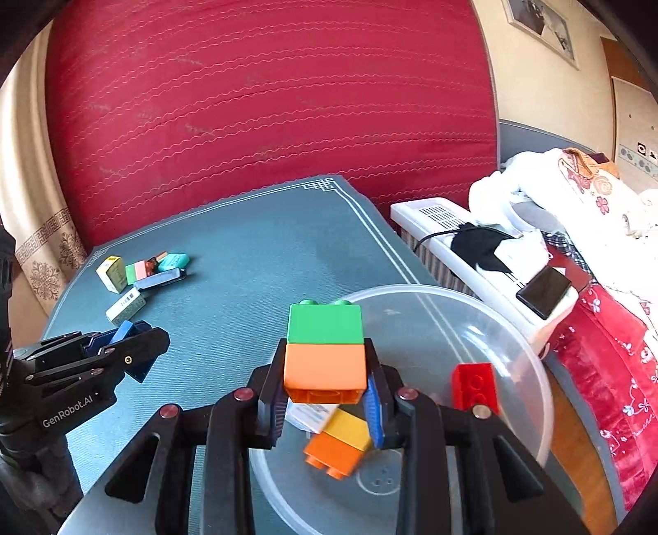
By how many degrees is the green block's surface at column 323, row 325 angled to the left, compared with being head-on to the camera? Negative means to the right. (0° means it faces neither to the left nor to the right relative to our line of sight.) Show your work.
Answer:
Normal (right, down, forward): [0.01, -0.64, -0.76]
Result: 0
